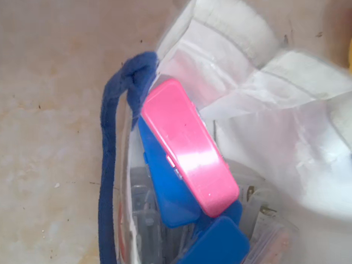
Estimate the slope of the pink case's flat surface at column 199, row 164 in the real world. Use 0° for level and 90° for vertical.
26 deg

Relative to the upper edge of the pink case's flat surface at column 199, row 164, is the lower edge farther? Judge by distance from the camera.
yep

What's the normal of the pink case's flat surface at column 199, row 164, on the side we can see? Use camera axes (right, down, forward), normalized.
[0.15, 0.17, -0.97]

